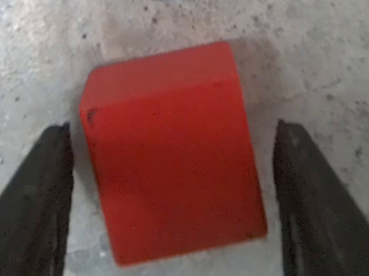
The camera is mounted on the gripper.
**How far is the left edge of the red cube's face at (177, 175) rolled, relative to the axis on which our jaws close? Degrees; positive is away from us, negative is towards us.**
1

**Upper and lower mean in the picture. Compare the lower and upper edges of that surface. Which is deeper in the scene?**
lower

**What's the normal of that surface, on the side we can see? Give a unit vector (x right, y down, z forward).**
x=0.02, y=0.53, z=-0.85

